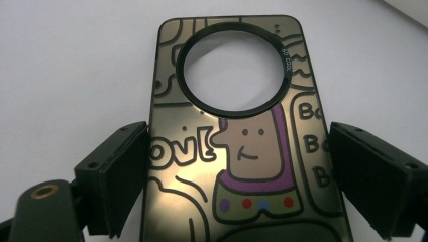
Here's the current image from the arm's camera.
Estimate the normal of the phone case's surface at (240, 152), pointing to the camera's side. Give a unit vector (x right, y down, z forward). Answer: [-0.03, -0.33, -0.94]
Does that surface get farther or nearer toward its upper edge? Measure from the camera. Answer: farther
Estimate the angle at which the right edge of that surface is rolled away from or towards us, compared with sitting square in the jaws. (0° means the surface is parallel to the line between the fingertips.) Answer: 2° towards
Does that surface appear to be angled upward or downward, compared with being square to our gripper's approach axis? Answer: up
